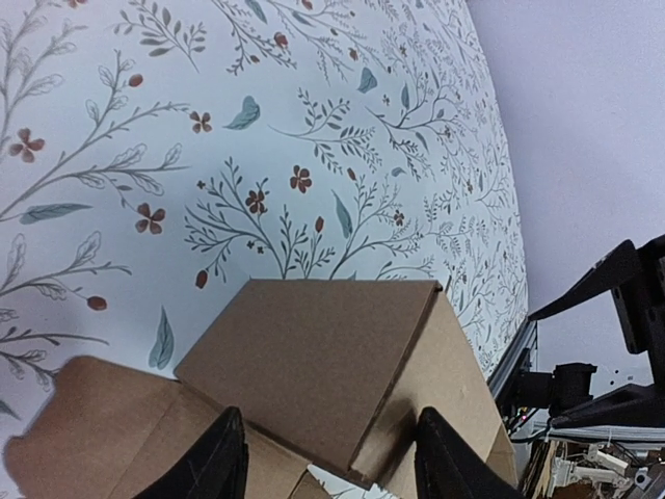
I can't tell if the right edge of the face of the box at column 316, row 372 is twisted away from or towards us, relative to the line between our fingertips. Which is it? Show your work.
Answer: Normal (right, down, forward): (-0.48, -0.72, -0.50)
Line between the fingertips: (1.00, 0.00, 0.00)
Result: towards
